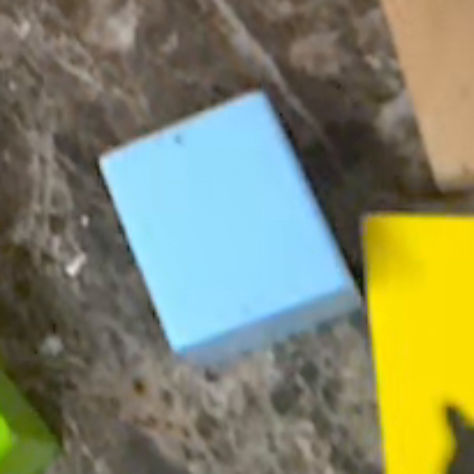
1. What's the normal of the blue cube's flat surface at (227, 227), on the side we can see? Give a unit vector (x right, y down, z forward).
[-0.16, -0.12, -0.98]
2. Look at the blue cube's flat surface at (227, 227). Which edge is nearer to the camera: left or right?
the right edge
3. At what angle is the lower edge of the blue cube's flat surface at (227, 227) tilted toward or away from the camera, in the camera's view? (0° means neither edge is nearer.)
toward the camera by 7 degrees
